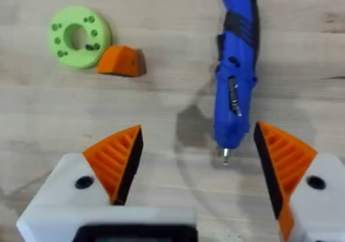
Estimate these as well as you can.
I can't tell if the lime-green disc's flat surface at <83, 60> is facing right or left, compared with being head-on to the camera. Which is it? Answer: Left.
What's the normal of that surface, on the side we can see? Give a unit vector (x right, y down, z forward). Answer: [-0.20, 0.11, -0.97]
